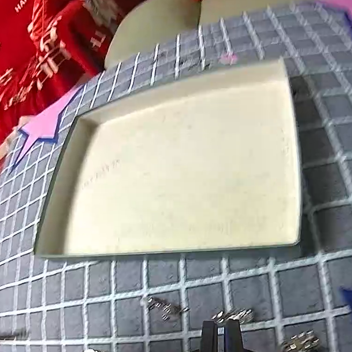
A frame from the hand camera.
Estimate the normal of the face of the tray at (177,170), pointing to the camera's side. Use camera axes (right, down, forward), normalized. [-0.45, -0.49, -0.74]
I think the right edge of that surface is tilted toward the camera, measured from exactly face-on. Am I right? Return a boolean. true
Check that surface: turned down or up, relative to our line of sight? up
